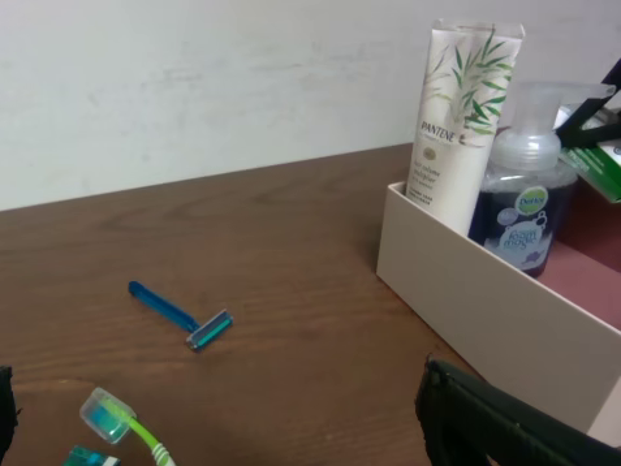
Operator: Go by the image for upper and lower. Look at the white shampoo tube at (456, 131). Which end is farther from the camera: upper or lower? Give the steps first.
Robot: Ends: upper (480, 17); lower (434, 230)
Axis, lower to upper (right, down, forward): x=0.06, y=-0.89, z=-0.45
Result: Lower.
